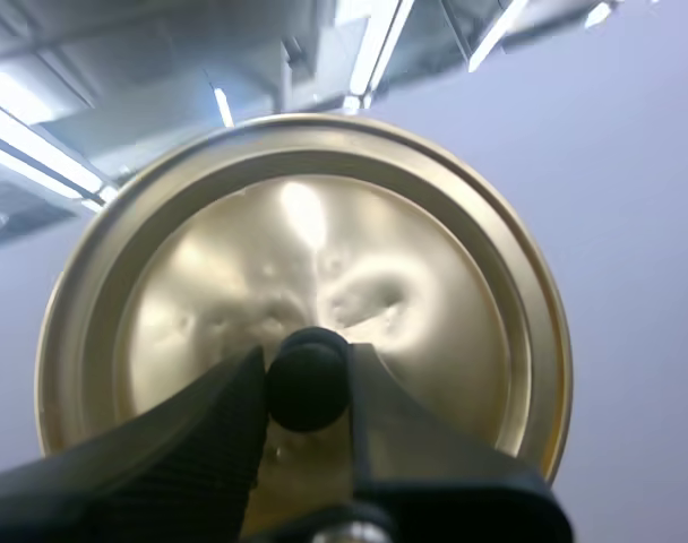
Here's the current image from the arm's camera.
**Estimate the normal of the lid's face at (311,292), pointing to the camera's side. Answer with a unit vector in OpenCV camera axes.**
[0.00, -0.02, -1.00]

